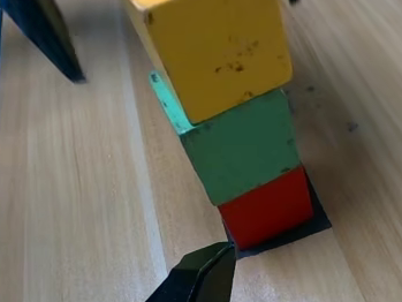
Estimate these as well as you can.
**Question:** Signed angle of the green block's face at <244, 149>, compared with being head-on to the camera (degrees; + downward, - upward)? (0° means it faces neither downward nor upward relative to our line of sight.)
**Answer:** 39

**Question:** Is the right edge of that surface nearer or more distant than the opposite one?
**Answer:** More distant

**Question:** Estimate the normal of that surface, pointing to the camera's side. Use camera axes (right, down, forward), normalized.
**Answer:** x=0.28, y=0.60, z=-0.75

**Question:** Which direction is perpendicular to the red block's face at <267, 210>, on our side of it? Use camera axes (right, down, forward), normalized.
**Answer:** x=0.28, y=0.62, z=-0.74

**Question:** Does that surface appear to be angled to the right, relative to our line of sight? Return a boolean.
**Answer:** True

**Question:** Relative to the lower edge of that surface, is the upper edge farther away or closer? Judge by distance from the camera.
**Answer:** Closer

